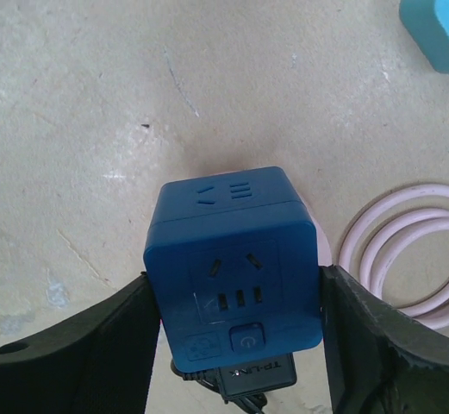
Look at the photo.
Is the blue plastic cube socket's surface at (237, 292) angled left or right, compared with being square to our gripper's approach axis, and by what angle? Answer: 9° right
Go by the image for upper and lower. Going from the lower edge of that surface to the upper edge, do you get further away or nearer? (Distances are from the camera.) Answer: Nearer
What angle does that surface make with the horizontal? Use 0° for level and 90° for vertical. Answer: 3°
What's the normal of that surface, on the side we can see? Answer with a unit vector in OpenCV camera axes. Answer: (0.04, 0.35, -0.94)
